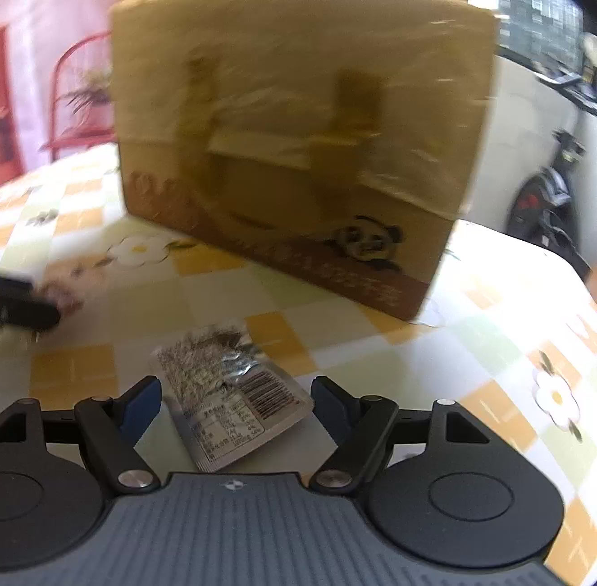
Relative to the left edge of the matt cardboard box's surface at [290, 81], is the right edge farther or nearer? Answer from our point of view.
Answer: nearer
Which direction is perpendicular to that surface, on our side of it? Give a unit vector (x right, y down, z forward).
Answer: [-0.41, 0.51, -0.76]
